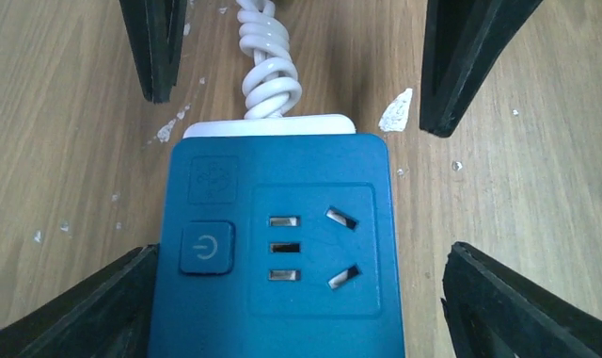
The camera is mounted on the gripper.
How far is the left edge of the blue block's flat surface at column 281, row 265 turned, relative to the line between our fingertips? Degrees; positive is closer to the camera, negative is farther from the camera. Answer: -2
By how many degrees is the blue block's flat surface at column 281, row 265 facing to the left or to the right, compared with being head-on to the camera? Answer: left by 6 degrees
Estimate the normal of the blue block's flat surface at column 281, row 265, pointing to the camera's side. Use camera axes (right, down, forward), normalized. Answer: [-0.05, -0.24, -0.97]
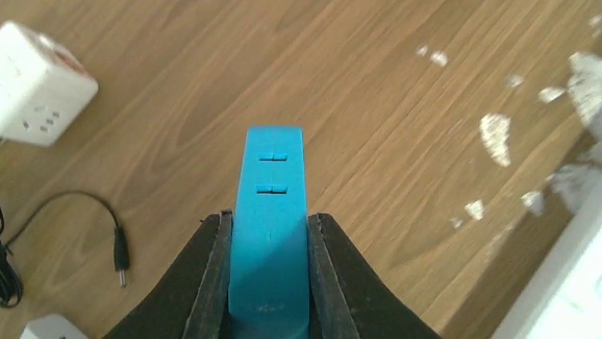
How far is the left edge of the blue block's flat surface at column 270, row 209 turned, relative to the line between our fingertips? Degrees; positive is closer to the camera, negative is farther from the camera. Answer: -1
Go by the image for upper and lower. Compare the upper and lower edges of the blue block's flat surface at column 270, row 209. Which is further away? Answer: upper
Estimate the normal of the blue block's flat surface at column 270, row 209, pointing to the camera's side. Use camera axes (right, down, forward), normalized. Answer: [0.01, -0.75, -0.66]
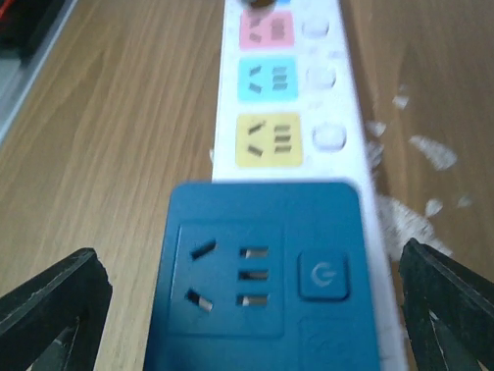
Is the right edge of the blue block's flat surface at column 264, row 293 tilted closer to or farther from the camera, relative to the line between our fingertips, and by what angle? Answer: closer by 3 degrees
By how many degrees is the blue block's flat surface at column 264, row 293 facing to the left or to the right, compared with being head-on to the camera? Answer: left by 2 degrees
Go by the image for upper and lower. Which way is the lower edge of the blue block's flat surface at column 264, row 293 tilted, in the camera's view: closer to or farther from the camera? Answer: closer
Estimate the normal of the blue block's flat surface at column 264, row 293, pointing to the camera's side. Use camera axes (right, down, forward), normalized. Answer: [-0.08, -0.43, -0.90]
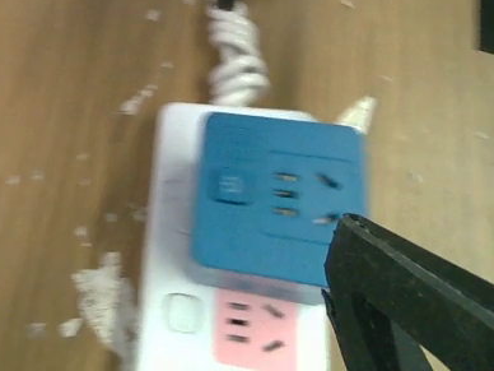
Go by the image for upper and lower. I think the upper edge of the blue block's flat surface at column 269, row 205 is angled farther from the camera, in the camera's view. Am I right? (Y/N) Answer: Y
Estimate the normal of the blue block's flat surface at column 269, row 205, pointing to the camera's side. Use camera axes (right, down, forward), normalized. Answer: [0.12, -0.28, -0.95]
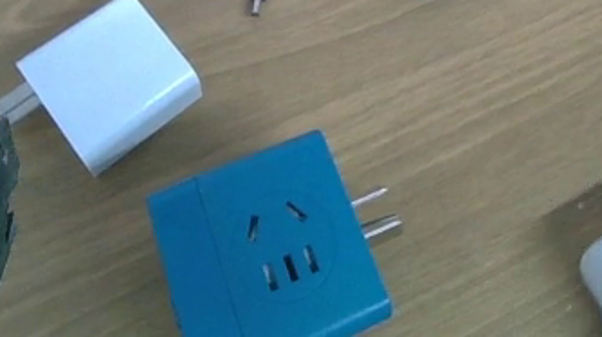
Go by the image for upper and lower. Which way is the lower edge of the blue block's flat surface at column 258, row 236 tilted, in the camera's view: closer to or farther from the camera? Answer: closer
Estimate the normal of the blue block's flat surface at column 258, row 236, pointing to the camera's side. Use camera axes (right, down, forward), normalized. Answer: [0.05, -0.25, -0.97]
